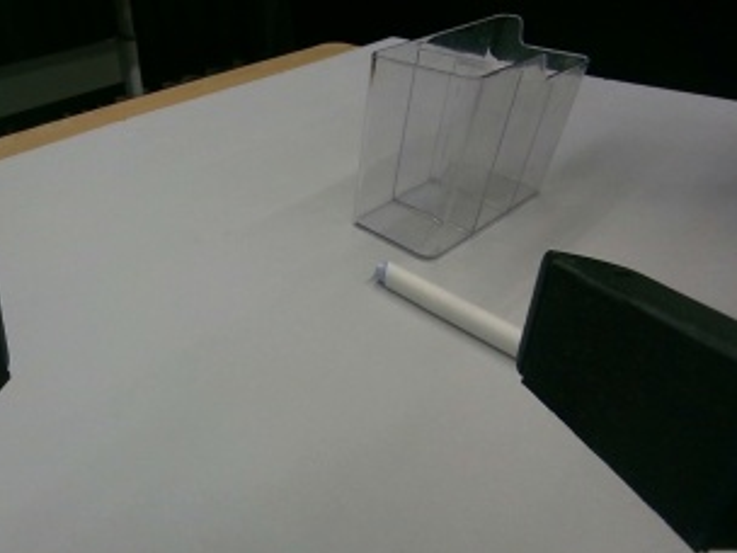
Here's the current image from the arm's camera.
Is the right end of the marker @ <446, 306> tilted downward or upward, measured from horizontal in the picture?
downward
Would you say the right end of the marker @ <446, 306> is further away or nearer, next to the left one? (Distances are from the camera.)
nearer
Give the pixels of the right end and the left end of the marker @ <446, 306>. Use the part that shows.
<524, 346> and <376, 269>
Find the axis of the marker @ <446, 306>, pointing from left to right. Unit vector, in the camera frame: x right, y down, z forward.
[0.79, 0.44, -0.43]
